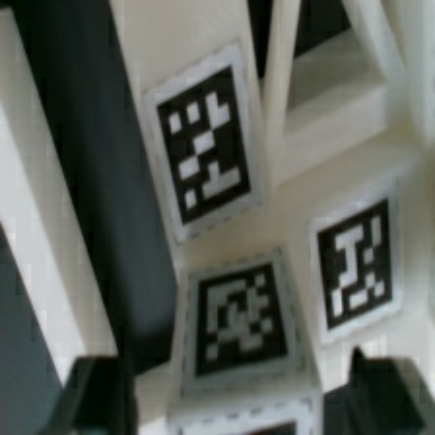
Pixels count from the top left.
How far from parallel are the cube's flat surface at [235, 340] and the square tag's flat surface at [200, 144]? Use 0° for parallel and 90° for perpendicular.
89 deg.
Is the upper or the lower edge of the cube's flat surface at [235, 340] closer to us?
Lower.
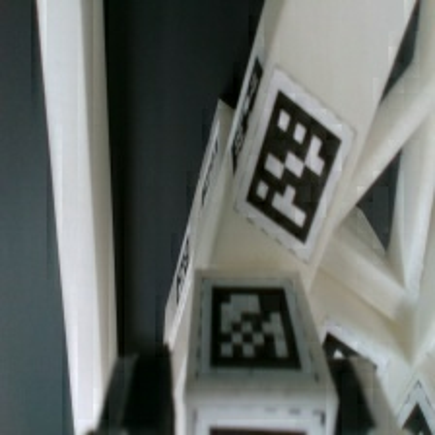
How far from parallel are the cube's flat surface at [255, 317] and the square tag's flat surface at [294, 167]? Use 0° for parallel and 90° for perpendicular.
88 deg.
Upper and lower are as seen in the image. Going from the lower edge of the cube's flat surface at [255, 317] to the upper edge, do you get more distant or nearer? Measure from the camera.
More distant.
